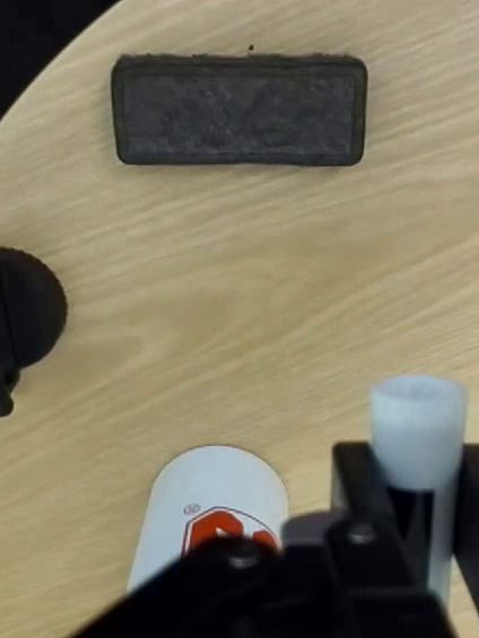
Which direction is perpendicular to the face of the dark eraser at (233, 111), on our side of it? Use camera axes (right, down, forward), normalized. x=-0.07, y=0.32, z=-0.95
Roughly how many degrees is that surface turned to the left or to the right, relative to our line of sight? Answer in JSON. {"direction": "left", "degrees": 4}
